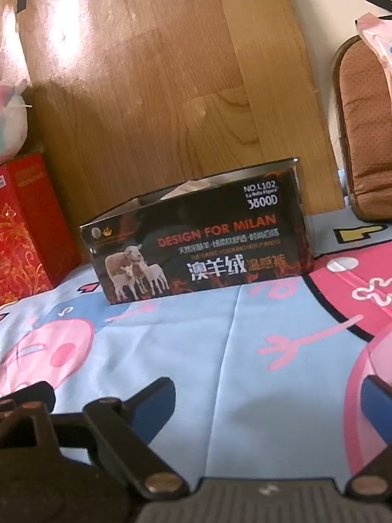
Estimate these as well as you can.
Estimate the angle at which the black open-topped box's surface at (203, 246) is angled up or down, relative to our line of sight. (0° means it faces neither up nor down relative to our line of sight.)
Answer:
21 degrees down
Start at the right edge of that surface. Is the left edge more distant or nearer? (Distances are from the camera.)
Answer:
more distant
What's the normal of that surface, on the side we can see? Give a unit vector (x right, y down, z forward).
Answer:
[-0.31, 0.38, -0.87]
